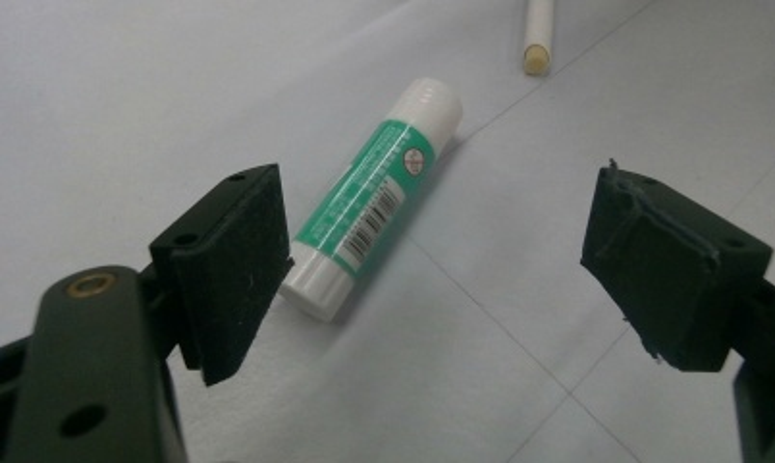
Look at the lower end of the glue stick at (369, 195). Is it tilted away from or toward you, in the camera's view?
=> Toward.
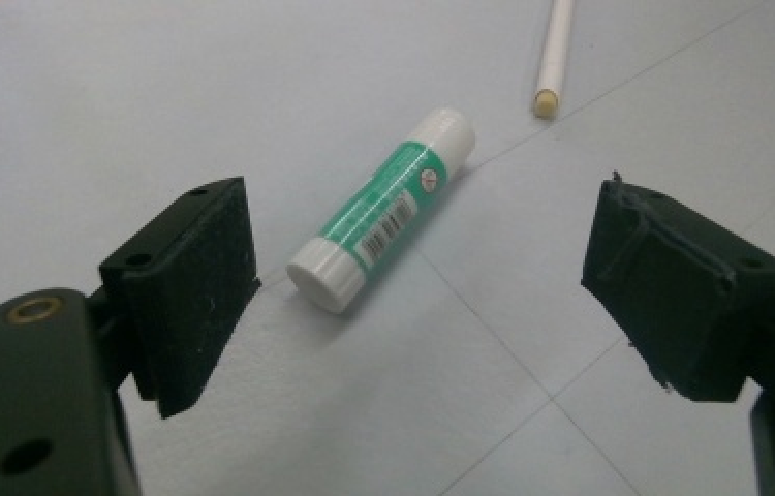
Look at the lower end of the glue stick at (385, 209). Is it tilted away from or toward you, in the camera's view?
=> Toward.
